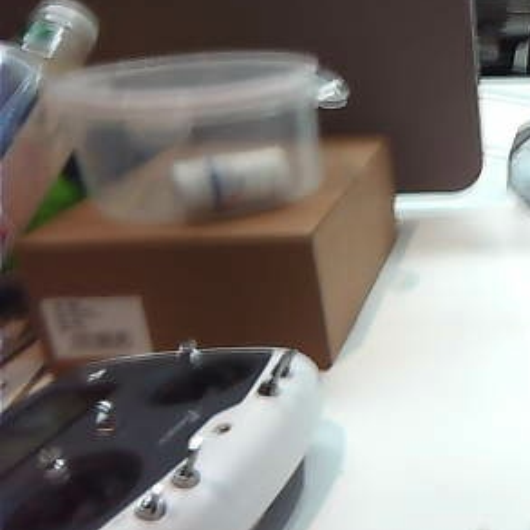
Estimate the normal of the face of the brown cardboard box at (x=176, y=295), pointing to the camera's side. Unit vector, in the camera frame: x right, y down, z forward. [-0.30, 0.43, -0.85]
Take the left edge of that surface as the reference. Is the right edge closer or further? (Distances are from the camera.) Closer.
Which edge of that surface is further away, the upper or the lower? The lower edge.
